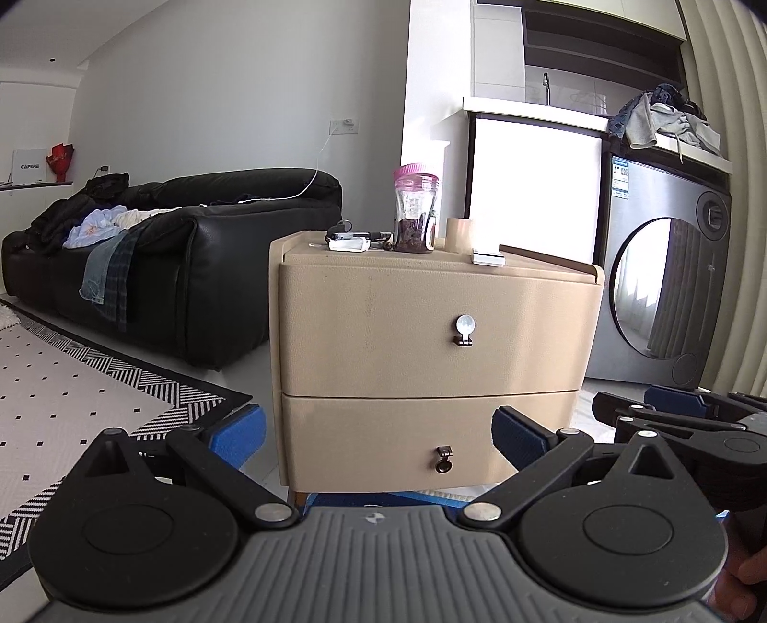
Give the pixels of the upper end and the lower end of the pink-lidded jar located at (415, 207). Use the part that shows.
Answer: (417, 163) and (414, 253)
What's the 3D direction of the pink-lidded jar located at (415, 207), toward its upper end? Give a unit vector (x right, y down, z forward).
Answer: [0.05, -1.00, 0.00]
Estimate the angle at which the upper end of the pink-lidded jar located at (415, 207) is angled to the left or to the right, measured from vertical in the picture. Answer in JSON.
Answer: {"direction": "right", "degrees": 2}
